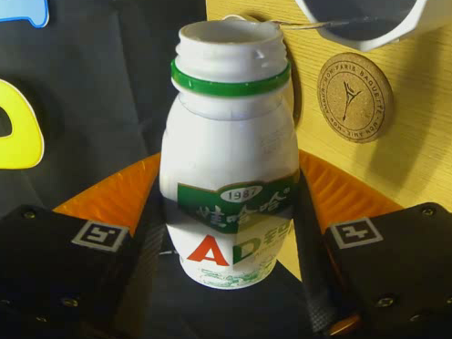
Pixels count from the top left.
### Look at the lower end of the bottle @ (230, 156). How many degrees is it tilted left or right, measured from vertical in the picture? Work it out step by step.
Ends: lower (227, 288); upper (233, 19)
Result: left by 1 degree

